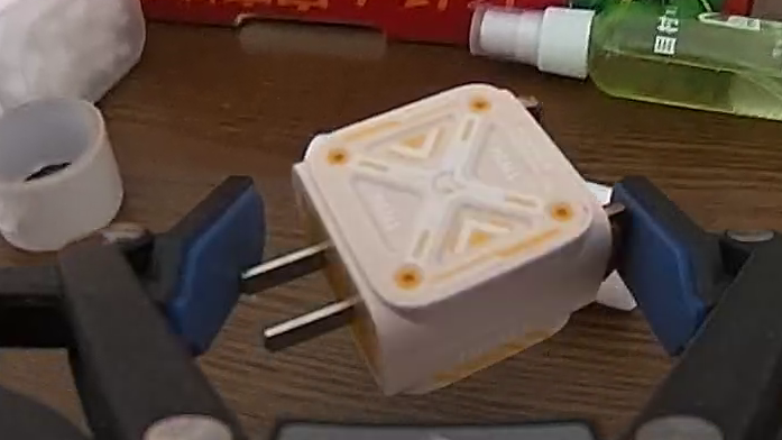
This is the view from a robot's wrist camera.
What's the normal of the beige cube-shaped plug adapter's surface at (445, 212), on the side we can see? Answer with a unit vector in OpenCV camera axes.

(-0.06, -0.60, -0.80)

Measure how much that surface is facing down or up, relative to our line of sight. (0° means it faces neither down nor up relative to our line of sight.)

Up by 37°

